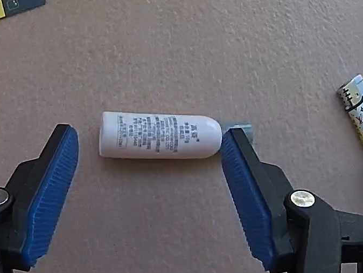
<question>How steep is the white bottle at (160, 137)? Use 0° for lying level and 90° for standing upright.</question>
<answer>3 degrees</answer>
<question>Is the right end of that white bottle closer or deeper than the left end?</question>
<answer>Deeper</answer>
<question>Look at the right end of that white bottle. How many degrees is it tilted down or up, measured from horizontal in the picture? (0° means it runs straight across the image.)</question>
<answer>1 degree down</answer>
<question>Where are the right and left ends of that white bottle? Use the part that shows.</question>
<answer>(222, 137) and (99, 134)</answer>
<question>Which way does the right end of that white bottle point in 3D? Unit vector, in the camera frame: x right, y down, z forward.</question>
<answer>[0.97, 0.01, 0.23]</answer>
